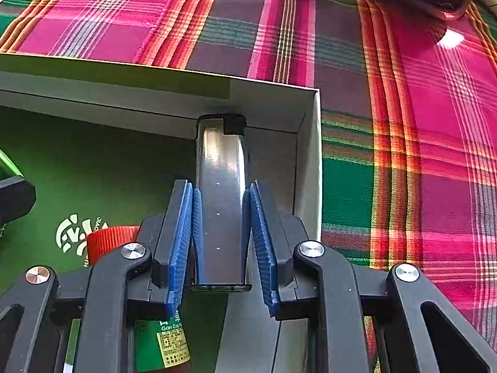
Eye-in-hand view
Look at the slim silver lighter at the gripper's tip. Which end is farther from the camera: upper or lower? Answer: upper
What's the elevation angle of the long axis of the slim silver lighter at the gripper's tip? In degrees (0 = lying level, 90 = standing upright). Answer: 4°
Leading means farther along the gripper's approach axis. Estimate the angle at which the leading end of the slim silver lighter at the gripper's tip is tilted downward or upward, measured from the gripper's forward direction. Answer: up by 44°
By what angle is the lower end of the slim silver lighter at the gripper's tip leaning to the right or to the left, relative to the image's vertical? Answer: left by 1°
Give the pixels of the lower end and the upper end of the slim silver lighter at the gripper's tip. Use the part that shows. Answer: (219,291) and (222,113)
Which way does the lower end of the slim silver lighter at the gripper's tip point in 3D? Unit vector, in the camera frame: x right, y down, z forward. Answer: x=0.02, y=0.95, z=-0.30
